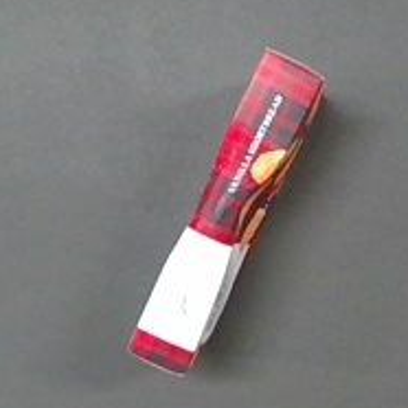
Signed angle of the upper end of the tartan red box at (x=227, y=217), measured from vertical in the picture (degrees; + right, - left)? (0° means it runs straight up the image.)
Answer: 25
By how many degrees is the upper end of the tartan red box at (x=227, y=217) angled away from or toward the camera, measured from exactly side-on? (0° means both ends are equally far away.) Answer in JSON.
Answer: {"direction": "toward", "degrees": 6}
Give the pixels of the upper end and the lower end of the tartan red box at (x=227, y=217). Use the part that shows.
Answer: (x=300, y=63) and (x=157, y=365)
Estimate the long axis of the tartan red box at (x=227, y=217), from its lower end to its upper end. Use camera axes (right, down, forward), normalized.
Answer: (0.43, -0.90, -0.10)
